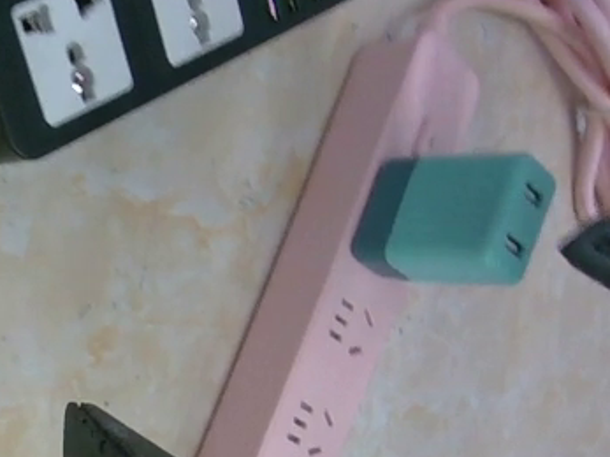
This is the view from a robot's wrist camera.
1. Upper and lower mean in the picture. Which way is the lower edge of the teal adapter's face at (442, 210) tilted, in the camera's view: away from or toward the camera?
toward
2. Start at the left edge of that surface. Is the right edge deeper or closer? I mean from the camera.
closer
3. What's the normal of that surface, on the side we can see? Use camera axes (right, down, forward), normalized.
(-0.54, -0.41, -0.74)
